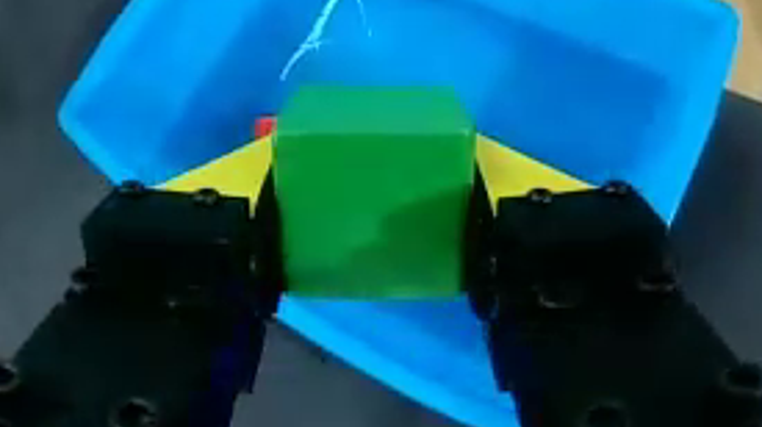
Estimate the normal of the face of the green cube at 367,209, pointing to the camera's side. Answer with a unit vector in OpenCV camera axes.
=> (0.01, 0.46, -0.89)
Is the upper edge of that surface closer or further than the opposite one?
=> Closer
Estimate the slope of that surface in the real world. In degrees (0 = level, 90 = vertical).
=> 35 deg
